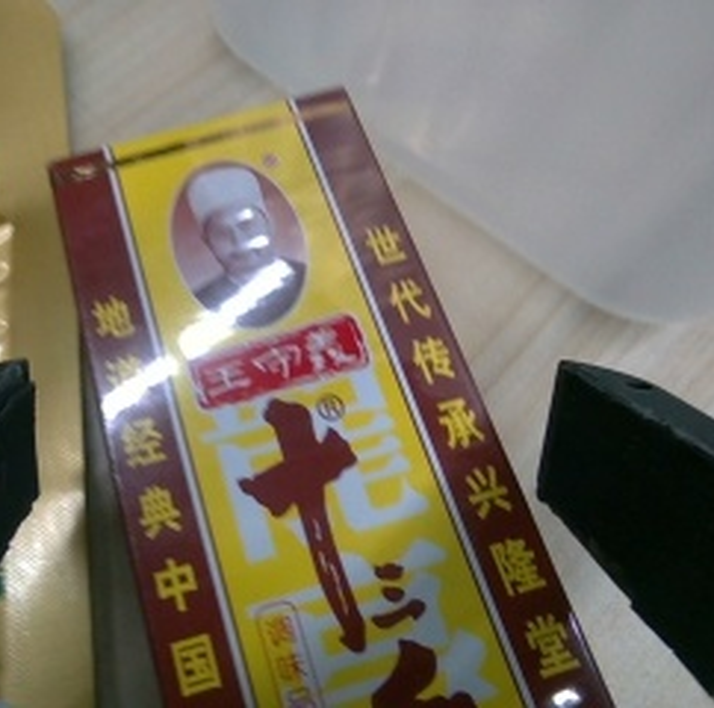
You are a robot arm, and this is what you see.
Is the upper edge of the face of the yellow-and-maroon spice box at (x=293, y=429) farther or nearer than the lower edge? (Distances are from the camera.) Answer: Farther.
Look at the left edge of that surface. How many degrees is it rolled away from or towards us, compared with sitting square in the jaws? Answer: Away by 3 deg.
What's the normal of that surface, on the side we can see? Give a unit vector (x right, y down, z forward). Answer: x=0.13, y=-0.34, z=-0.93
